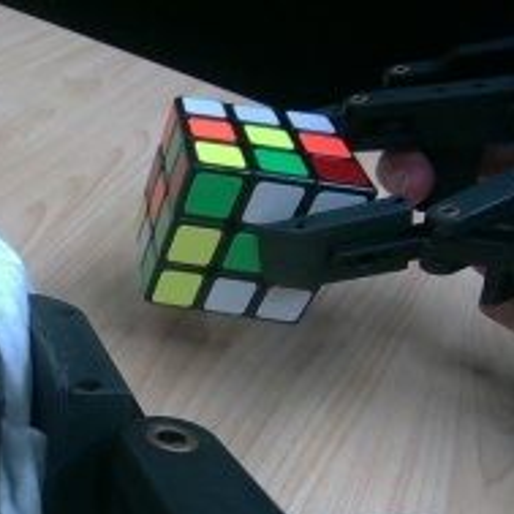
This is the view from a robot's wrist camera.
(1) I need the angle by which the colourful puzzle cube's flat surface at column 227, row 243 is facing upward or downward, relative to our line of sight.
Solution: downward by 33°
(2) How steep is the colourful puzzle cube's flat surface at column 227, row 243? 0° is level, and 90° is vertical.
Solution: 84°
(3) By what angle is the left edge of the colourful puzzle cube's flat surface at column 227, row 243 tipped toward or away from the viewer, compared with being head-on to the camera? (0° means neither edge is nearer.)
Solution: toward the viewer by 12°
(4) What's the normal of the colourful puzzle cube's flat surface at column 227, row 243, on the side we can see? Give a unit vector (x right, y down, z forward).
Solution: (0.21, 0.56, -0.80)
